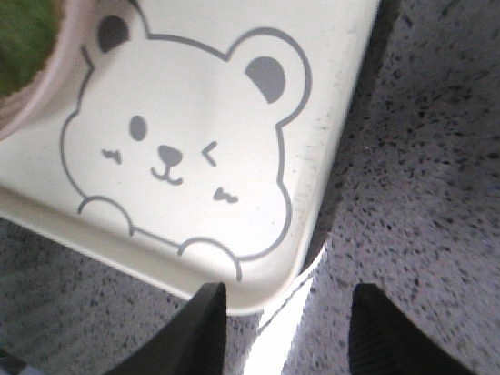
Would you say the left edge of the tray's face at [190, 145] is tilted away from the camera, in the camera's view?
yes
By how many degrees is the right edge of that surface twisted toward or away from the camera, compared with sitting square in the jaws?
toward by 21 deg
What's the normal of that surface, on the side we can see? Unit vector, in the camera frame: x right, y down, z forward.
(-0.42, 0.17, -0.89)
